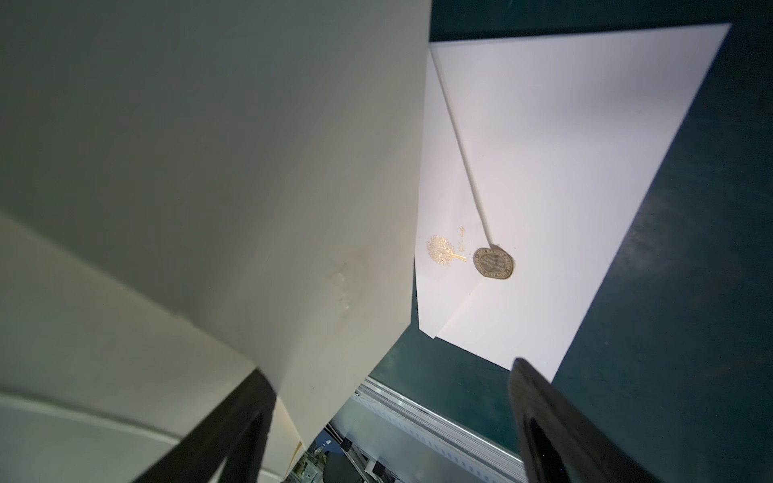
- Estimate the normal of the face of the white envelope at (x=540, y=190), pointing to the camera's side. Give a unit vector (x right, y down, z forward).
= (-0.51, 0.60, -0.62)
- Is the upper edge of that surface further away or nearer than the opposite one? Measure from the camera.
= Nearer.
